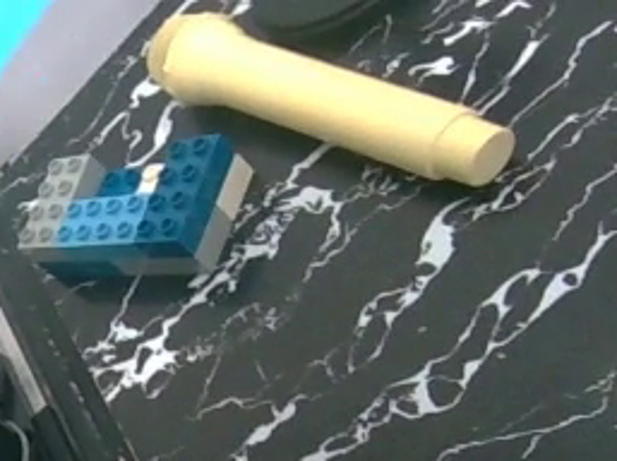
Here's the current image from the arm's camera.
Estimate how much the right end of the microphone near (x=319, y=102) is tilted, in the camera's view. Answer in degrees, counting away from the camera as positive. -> -40
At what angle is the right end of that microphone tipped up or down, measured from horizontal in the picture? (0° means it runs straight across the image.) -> down by 19°
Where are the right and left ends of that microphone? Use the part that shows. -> (x=505, y=166) and (x=148, y=43)
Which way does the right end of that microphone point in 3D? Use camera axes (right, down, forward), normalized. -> (0.71, 0.39, -0.59)
